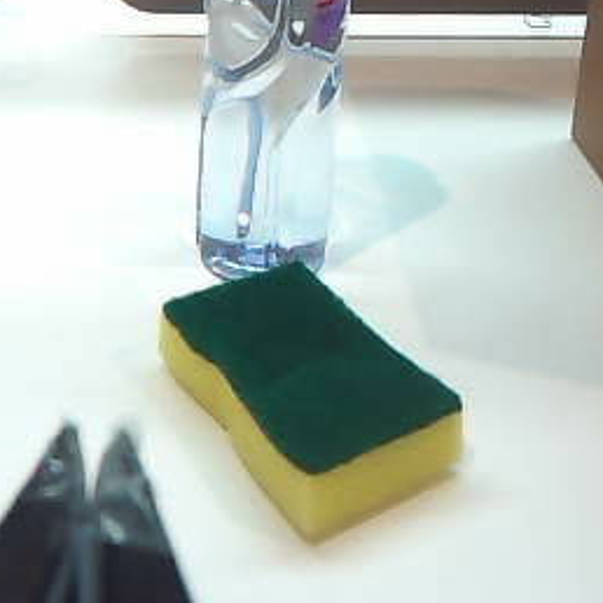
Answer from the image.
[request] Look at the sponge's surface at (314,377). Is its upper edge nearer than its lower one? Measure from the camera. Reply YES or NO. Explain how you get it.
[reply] Normal (right, down, forward): [0.06, -0.80, -0.59]
Result: NO
